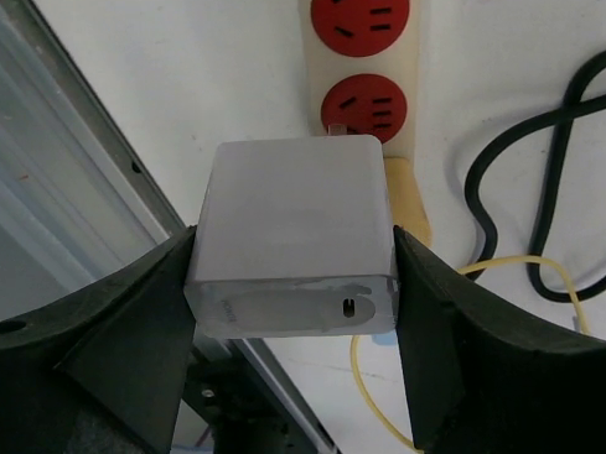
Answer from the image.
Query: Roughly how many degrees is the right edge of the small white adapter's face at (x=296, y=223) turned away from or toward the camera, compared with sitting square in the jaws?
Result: 4° toward
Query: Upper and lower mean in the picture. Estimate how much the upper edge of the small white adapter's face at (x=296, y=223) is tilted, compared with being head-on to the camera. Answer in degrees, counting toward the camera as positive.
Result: -41
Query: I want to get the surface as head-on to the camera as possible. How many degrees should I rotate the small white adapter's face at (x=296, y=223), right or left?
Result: turn it 7° right
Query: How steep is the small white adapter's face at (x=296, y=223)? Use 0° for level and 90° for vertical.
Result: 86°
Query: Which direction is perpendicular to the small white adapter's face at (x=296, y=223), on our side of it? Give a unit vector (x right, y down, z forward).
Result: [-0.08, -0.65, -0.76]
